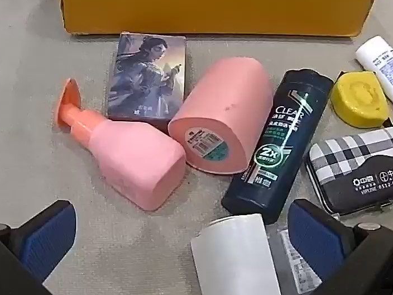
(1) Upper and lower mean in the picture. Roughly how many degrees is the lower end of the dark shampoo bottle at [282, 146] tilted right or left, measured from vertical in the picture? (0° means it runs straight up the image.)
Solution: 23 degrees left.
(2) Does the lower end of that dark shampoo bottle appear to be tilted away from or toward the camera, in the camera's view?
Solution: Toward.
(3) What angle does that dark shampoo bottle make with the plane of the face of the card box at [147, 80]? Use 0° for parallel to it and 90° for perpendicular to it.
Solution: 2 degrees.
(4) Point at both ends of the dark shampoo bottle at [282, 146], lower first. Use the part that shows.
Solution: [248, 223] and [313, 69]
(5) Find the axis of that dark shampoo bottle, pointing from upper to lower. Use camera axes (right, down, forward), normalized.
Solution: (-0.43, 0.76, -0.49)
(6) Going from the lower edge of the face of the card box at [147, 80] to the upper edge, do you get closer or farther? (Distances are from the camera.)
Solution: Farther.
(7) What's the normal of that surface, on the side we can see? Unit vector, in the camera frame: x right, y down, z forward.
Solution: (0.11, -0.52, -0.85)
